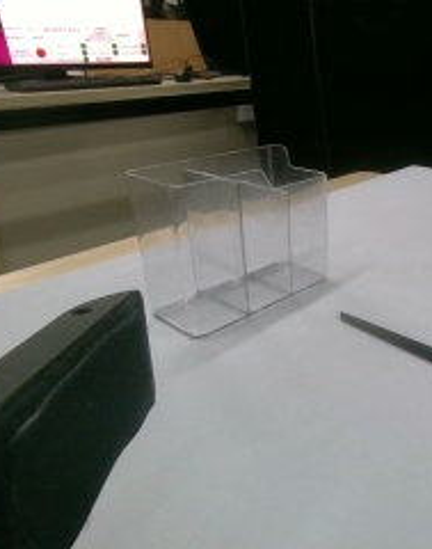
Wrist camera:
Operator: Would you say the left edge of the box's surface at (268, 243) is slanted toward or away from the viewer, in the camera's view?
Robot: toward
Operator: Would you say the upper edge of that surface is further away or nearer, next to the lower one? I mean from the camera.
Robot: nearer
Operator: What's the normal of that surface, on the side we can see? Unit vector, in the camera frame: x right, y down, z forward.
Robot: [0.58, 0.28, -0.76]
